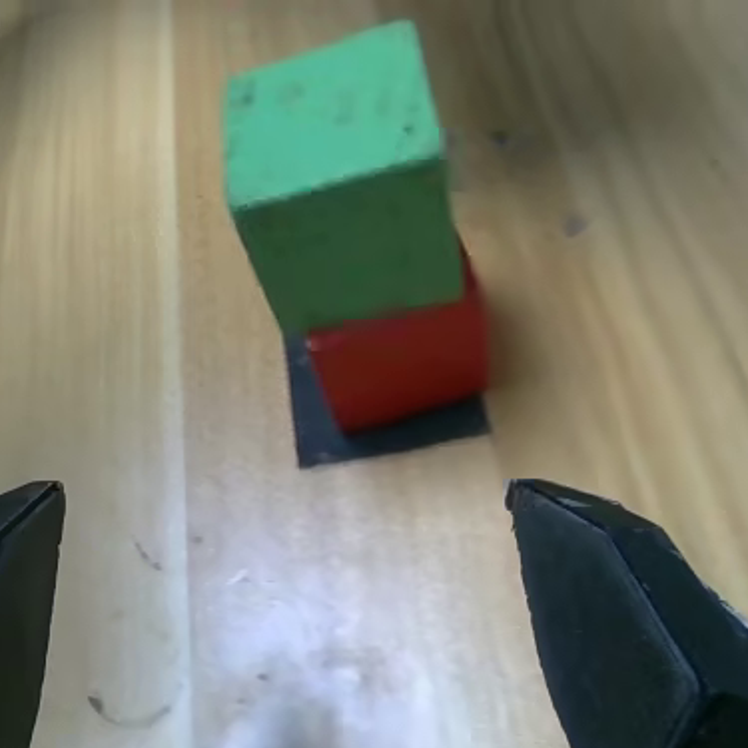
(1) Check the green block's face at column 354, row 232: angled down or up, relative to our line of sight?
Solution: down
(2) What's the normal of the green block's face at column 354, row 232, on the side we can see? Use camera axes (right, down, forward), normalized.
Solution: [0.14, 0.79, -0.60]
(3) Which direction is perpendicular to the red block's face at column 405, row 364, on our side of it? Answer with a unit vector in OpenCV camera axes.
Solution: [0.22, 0.75, -0.62]
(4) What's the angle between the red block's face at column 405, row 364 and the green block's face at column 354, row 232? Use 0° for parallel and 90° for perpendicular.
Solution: 5 degrees
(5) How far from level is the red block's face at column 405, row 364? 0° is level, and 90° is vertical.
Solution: 87 degrees
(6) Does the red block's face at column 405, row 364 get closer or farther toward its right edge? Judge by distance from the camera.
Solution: farther
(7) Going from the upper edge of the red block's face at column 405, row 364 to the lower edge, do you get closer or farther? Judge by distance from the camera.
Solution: farther
